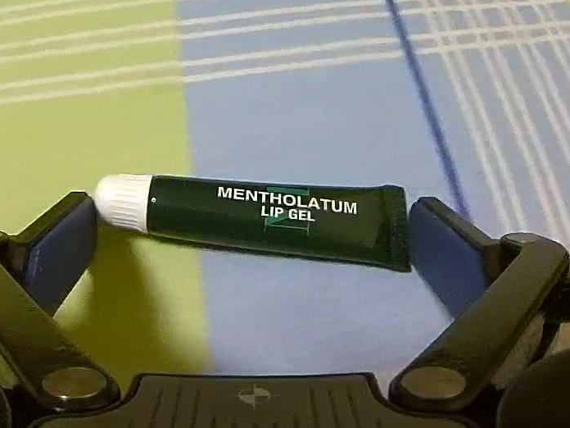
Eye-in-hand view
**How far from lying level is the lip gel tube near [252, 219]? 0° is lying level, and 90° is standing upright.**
7°

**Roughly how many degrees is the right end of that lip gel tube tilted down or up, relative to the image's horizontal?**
down by 5°

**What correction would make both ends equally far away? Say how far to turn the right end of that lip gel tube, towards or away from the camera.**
turn it towards the camera by 5°

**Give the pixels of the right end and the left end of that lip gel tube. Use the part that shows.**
[413, 231] and [91, 200]

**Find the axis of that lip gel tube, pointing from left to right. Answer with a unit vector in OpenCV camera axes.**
x=0.99, y=0.09, z=0.14

